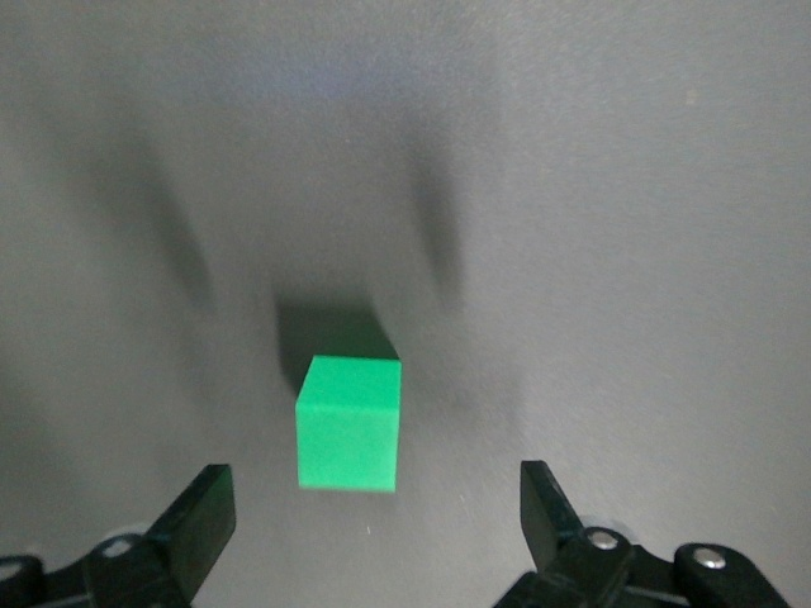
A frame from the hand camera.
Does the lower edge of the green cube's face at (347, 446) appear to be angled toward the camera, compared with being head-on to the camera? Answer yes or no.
No
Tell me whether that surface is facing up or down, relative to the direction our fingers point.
Down
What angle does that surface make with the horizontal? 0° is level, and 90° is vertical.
3°
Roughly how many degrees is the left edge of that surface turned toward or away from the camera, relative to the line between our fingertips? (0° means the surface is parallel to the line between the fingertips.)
1° away from the camera
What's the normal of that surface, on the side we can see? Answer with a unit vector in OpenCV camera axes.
x=-0.02, y=0.33, z=-0.94
